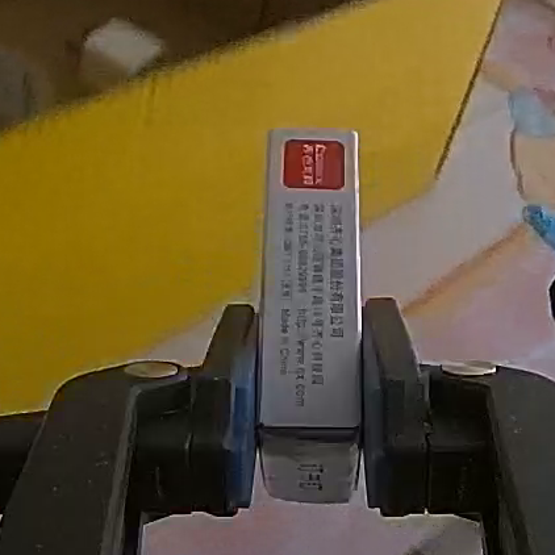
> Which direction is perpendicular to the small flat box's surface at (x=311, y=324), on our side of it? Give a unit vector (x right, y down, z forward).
(-0.04, -0.61, -0.79)
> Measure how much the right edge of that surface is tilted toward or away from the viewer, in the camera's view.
1° toward
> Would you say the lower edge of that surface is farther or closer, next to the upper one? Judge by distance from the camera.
closer
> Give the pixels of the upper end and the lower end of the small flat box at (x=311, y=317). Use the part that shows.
(x=313, y=129) and (x=309, y=504)
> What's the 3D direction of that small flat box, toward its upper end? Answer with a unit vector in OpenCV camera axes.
(0.03, -0.81, 0.59)
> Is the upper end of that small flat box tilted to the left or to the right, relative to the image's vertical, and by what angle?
1° right
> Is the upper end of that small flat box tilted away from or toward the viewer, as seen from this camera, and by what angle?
35° away
